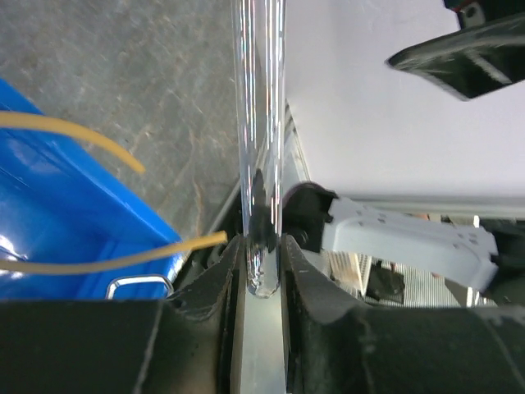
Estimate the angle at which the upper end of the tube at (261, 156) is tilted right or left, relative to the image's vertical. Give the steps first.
Ends: upper (259, 0); lower (263, 297)
Result: Left by 1°

